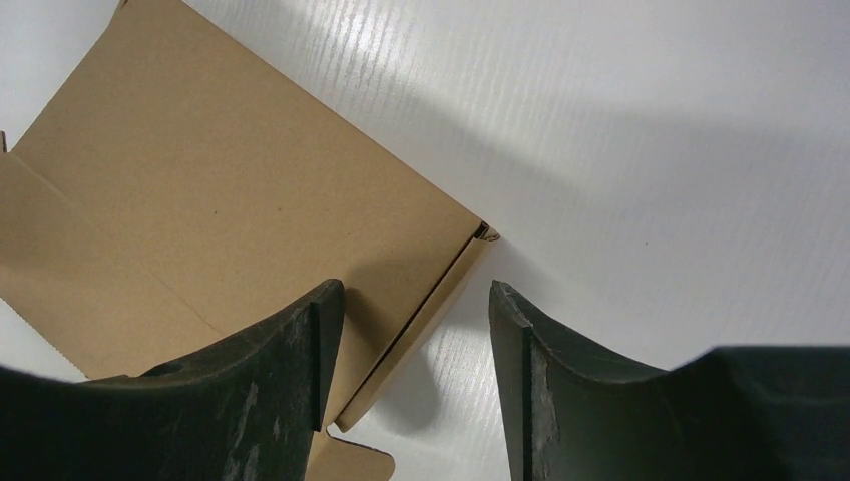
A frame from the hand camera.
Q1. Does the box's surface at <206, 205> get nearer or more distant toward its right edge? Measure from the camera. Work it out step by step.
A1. Normal (right, down, forward): [-0.16, -0.05, -0.99]
Result: Nearer.

